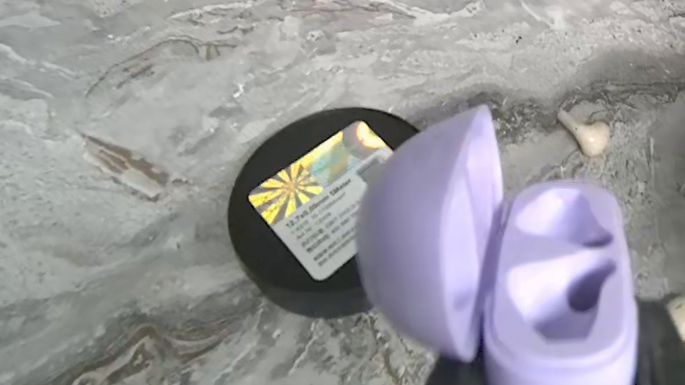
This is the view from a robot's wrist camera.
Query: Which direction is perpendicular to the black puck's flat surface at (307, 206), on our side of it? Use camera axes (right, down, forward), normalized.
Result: (-0.08, -0.57, -0.82)
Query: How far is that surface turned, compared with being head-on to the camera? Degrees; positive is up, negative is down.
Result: 34
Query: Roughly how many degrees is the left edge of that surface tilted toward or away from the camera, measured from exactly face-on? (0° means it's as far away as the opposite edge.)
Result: away by 8°
